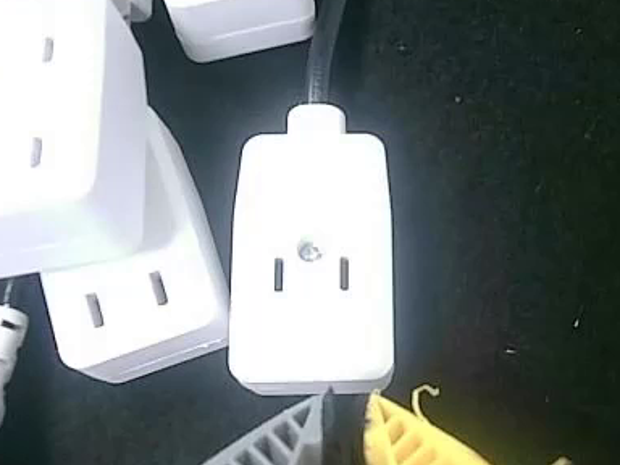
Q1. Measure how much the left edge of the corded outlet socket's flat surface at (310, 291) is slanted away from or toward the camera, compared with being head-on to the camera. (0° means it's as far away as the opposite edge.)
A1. 6 degrees away

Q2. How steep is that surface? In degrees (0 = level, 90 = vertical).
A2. 2 degrees

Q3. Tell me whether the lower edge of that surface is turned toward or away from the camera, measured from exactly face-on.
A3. Toward

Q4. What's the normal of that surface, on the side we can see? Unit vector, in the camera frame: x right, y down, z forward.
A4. (-0.10, -0.39, -0.92)

